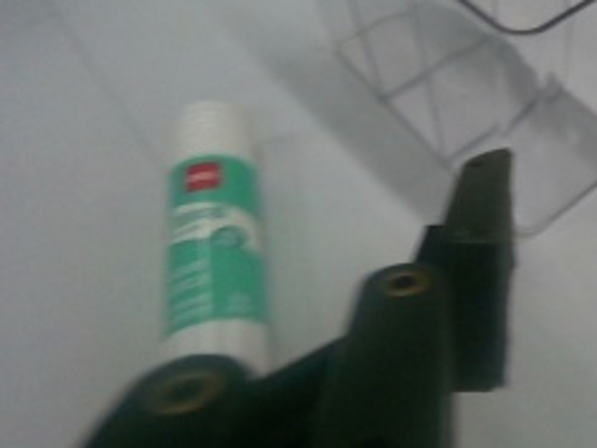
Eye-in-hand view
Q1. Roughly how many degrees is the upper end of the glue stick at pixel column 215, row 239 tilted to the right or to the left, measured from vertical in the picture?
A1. 2 degrees to the left

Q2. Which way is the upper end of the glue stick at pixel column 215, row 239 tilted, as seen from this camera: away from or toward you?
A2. away from me

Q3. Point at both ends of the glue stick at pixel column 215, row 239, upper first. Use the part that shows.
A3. column 211, row 102 and column 219, row 381

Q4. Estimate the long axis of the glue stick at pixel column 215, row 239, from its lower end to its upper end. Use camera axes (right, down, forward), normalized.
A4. x=-0.11, y=-0.81, z=0.57

